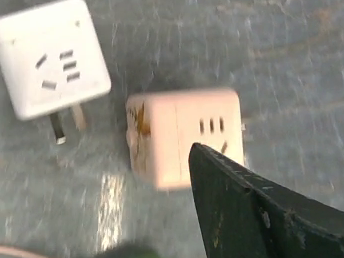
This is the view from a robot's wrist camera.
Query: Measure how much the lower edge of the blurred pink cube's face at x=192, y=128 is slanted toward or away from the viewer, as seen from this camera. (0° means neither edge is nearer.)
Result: 4° away
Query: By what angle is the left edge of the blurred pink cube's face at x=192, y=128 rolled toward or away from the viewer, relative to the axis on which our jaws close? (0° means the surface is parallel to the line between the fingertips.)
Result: 9° toward
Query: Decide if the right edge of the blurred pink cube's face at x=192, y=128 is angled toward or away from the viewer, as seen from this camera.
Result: Away
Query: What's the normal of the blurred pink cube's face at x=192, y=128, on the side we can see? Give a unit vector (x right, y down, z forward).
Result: x=0.37, y=0.06, z=-0.93
